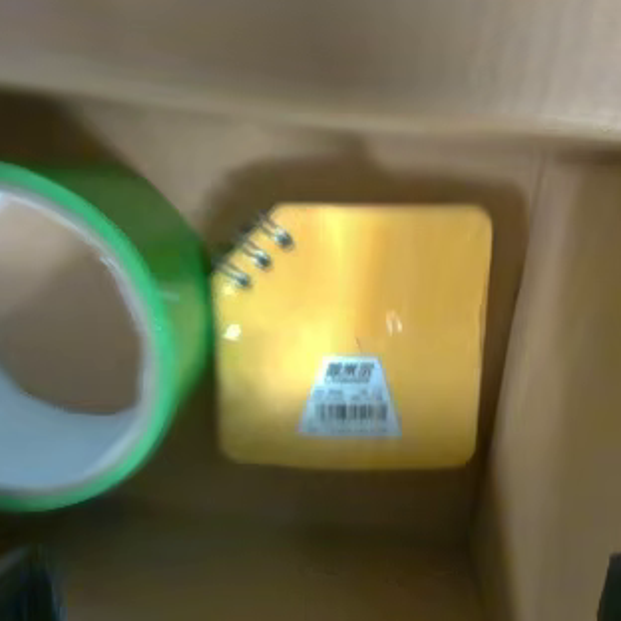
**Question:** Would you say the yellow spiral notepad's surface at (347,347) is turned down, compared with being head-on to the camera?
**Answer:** yes

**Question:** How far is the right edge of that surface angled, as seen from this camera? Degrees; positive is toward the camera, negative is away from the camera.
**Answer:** 0

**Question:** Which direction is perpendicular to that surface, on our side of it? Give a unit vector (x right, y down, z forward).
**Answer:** [-0.05, 0.25, -0.97]

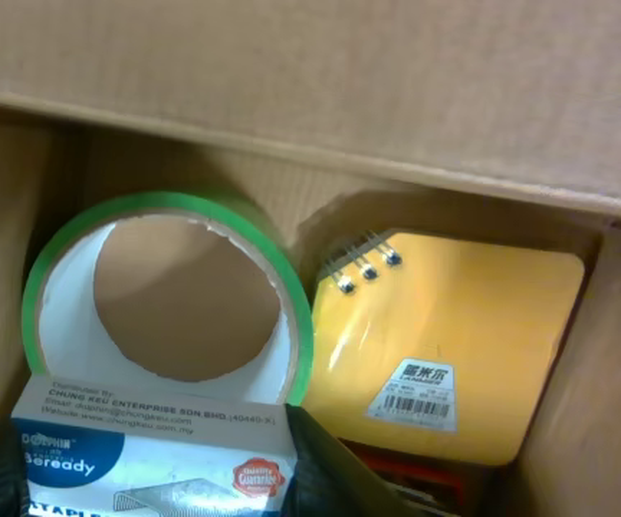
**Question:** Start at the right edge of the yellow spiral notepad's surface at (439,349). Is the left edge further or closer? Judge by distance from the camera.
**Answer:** closer

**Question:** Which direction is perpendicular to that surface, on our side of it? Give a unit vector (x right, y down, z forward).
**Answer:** [0.13, 0.26, -0.96]

